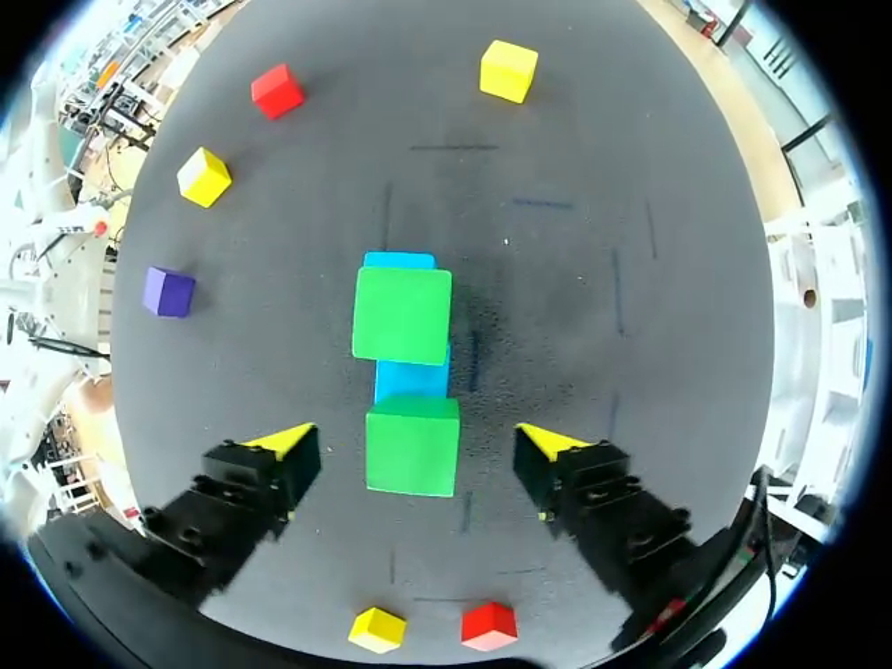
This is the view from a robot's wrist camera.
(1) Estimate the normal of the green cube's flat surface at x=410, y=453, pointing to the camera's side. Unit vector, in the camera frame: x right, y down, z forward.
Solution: [-0.03, 0.02, -1.00]
